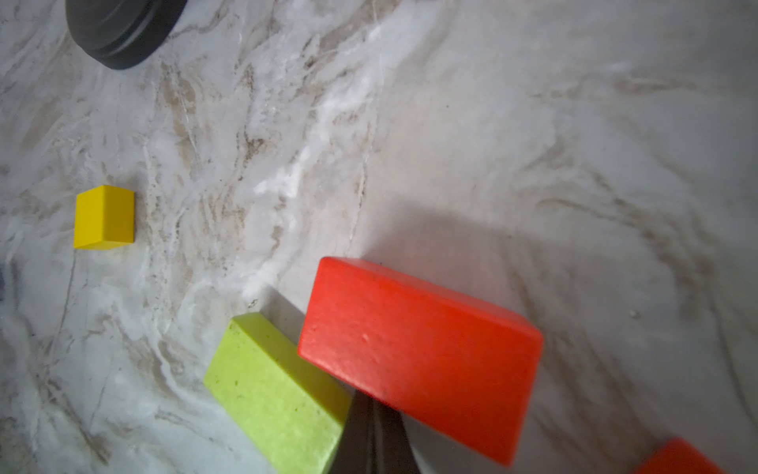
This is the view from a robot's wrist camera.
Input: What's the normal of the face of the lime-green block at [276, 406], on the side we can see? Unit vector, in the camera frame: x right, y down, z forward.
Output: x=-0.34, y=-0.11, z=-0.94
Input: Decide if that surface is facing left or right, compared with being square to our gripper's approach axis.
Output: left
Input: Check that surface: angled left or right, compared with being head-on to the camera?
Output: left
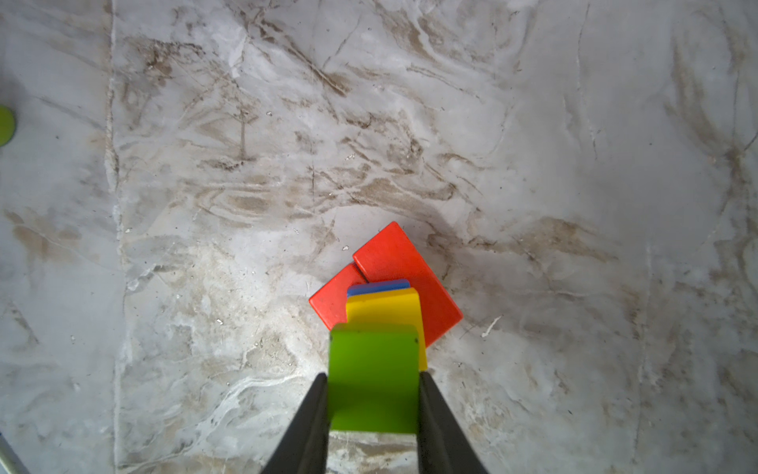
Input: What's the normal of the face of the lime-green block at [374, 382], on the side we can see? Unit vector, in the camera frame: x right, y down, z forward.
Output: x=-0.04, y=-0.06, z=-1.00
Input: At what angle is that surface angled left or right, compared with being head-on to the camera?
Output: left by 3 deg
